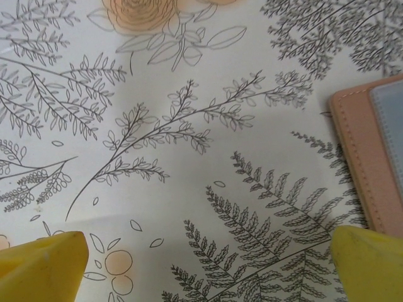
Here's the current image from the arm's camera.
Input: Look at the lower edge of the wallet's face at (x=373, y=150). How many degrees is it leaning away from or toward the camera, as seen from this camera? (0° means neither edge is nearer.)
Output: 7° toward
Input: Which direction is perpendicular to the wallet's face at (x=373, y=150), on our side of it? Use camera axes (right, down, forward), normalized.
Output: (-0.06, -0.09, -0.99)
